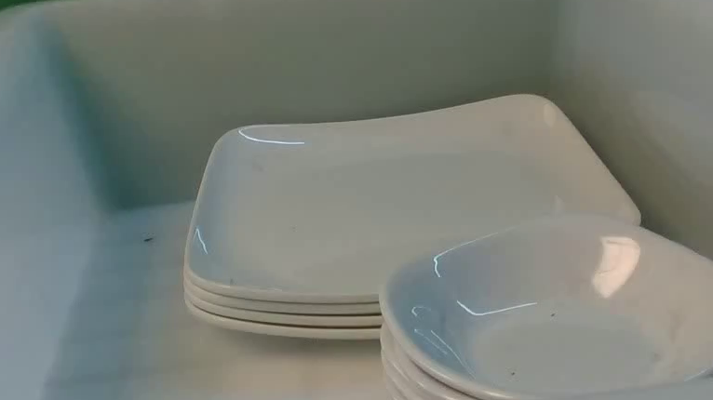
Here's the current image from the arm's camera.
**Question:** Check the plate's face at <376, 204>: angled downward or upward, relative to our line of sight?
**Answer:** up

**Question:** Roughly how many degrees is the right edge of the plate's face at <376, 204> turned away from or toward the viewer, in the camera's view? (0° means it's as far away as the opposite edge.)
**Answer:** toward by 4°

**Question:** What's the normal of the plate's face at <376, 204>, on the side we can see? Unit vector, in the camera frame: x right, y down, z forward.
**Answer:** [-0.05, -0.89, -0.45]

